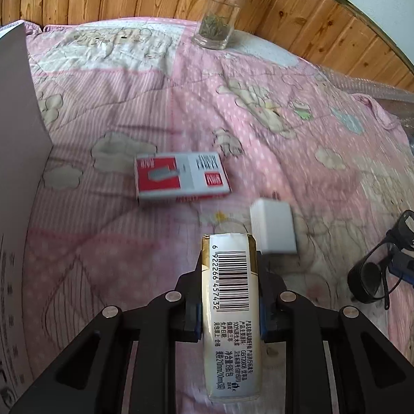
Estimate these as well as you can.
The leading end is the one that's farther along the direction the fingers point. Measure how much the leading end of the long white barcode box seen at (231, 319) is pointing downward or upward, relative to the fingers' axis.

Up by 48°.

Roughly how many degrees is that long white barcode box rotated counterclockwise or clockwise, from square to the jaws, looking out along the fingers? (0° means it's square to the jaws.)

CCW by 1°.

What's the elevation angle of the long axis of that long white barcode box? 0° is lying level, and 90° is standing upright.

1°.

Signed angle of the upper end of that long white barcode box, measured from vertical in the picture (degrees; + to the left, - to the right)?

1

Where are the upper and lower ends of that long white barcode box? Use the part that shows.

(230, 233) and (232, 402)

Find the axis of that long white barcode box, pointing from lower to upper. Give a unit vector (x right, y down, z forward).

x=0.04, y=-0.90, z=0.43

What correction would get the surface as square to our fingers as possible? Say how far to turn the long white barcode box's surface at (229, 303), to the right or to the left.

Turn it left by 6°.

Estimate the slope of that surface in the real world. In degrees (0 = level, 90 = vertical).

14°.

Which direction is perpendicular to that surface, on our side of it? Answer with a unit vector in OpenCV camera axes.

x=0.00, y=-0.44, z=-0.90

